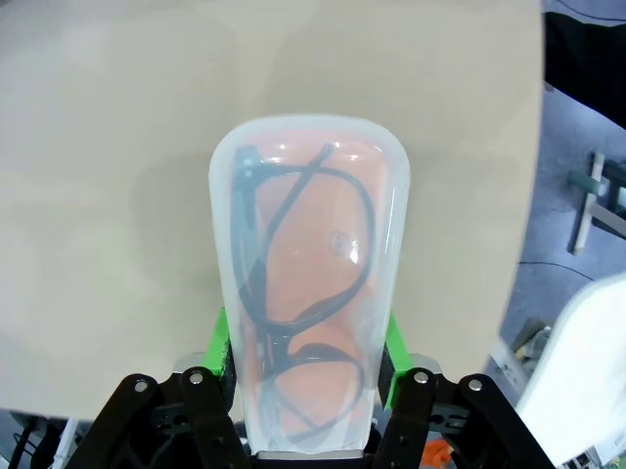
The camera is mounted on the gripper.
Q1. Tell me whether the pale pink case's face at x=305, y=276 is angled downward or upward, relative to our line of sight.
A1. downward

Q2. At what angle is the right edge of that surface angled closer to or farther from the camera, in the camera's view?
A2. farther from the camera by 2°

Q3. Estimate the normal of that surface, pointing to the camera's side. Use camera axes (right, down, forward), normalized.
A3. (0.05, 0.31, -0.95)

